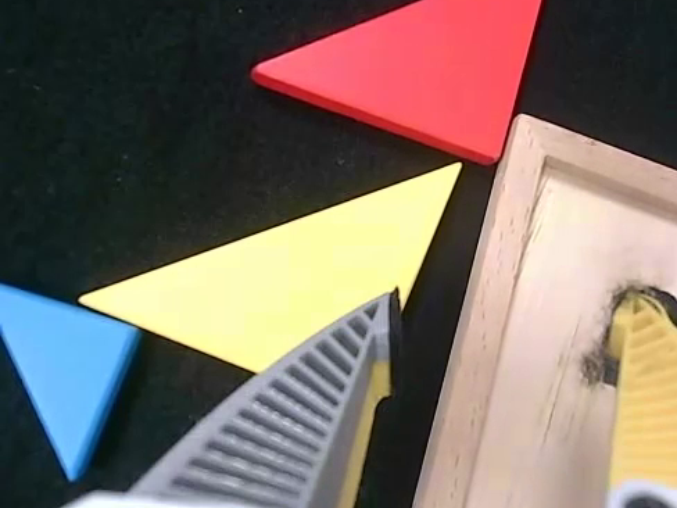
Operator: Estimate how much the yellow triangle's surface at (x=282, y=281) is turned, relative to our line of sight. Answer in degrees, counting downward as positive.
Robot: -2
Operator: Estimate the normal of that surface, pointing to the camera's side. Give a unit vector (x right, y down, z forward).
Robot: x=0.08, y=-0.07, z=-0.99
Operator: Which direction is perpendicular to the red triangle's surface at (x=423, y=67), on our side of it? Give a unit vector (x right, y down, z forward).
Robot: x=0.08, y=-0.09, z=-0.99
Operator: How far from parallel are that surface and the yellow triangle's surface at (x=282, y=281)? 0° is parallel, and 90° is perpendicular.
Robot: 1 degree
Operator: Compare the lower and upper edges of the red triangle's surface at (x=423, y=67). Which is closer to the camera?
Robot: lower
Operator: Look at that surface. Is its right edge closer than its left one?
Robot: no
